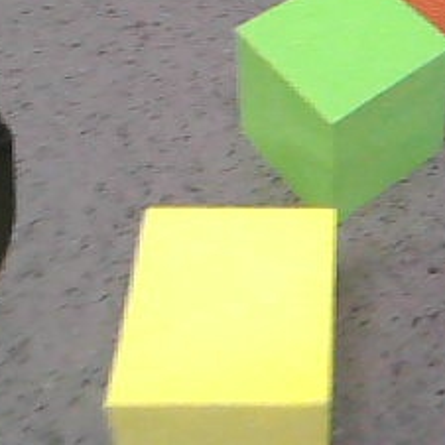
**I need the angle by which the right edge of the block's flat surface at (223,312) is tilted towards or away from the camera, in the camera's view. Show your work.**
Normal (right, down, forward): [-0.09, -0.56, -0.83]
Result: 6 degrees towards.

